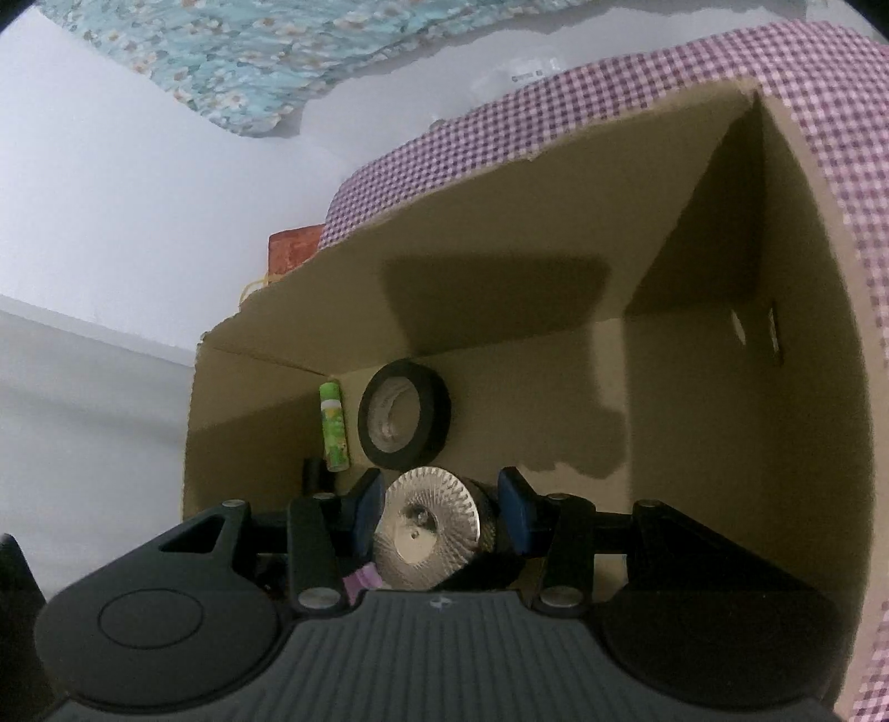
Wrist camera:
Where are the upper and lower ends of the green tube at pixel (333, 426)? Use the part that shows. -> (328, 380) and (338, 472)
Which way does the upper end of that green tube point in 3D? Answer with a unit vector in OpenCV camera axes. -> (-0.18, -0.90, 0.38)
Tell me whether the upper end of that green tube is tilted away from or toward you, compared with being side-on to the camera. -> away from me
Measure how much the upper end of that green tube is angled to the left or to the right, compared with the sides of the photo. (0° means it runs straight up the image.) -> to the left by 6 deg
